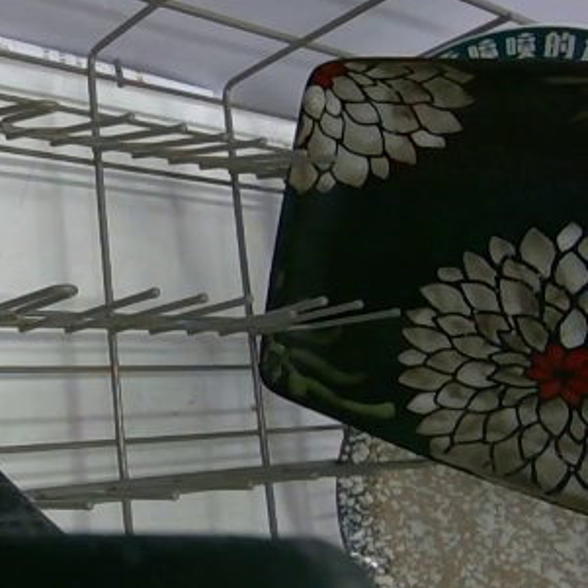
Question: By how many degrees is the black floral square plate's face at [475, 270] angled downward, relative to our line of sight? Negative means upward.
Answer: 3

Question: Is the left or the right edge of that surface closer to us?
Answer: Right

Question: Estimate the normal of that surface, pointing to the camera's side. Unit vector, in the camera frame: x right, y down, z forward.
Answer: (-0.51, 0.07, -0.86)

